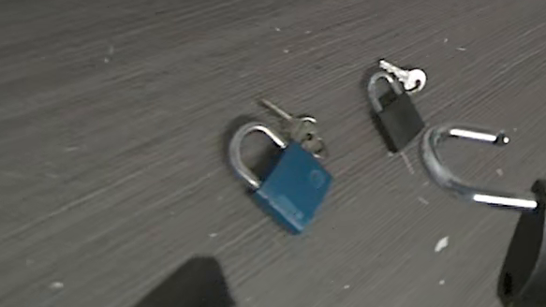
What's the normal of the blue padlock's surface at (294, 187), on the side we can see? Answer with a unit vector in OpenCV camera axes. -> x=0.42, y=-0.22, z=-0.88
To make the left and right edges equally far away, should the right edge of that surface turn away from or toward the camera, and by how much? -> turn it 27° toward the camera
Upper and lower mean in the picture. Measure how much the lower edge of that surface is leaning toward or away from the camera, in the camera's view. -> 12° toward the camera
